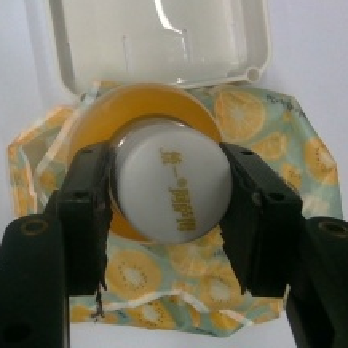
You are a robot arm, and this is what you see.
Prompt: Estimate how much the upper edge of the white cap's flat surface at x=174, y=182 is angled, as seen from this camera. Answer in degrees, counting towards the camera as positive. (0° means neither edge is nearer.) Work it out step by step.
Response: Normal (right, down, forward): (0.20, 0.09, -0.98)
Result: 6

